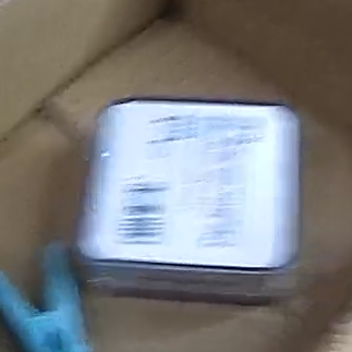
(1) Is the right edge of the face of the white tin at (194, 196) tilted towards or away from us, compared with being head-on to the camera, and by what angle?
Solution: Towards by 6 degrees
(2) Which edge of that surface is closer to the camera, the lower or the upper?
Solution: Lower
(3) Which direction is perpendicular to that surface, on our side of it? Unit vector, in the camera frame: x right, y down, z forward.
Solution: (-0.12, -0.50, -0.86)
